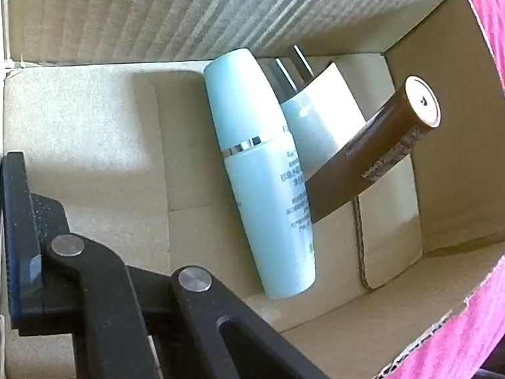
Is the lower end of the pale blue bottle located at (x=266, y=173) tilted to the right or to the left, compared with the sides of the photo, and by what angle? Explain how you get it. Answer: Ends: lower (x=295, y=296); upper (x=222, y=54)
Result: 17 degrees right
